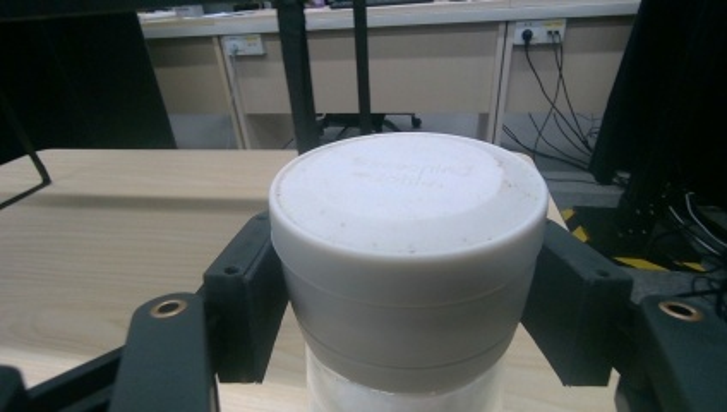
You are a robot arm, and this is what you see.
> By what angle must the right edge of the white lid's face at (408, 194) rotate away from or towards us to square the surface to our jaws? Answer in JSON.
{"turn": "away", "degrees": 4}
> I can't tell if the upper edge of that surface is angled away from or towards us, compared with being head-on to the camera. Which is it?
away
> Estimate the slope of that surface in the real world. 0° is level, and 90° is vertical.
1 deg
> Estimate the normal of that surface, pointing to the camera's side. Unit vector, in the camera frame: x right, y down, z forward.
x=-0.06, y=-0.85, z=-0.52
